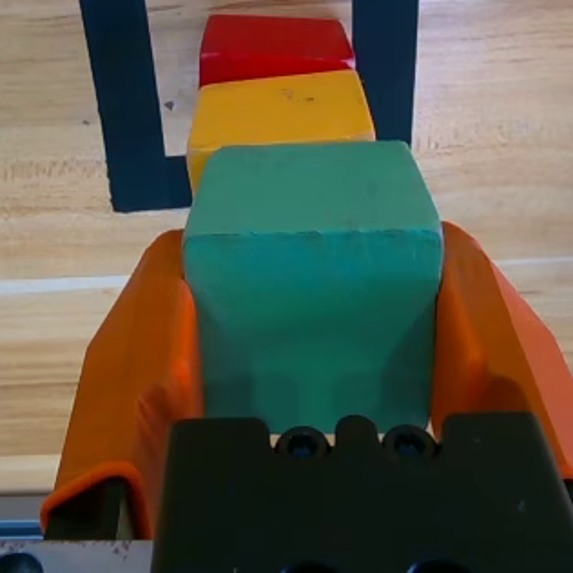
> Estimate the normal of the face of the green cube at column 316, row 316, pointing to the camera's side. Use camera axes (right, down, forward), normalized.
x=-0.02, y=0.52, z=-0.86
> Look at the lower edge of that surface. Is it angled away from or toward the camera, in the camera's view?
away
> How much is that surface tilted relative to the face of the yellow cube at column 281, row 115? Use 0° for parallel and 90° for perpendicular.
80 degrees
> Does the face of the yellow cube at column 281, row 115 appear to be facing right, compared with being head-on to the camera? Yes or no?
no
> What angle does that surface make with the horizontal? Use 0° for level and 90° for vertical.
85 degrees
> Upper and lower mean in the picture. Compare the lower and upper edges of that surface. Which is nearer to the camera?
lower
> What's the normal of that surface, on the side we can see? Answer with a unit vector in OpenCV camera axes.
x=-0.08, y=-0.76, z=-0.65
